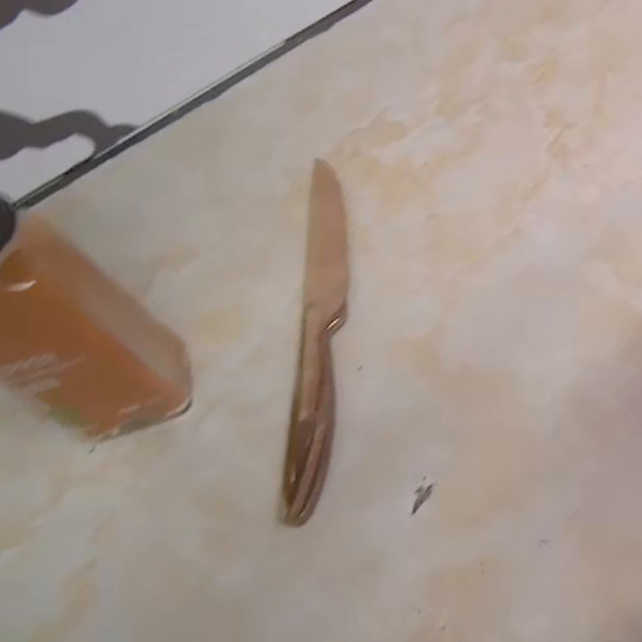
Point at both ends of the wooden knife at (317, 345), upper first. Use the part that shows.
(334, 163) and (302, 525)

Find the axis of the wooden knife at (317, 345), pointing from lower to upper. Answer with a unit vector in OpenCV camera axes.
(0.09, -0.76, 0.65)

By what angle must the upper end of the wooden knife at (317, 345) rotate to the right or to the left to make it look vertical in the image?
turn it 5° left

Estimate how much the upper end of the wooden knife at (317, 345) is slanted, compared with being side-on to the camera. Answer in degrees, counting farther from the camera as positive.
41

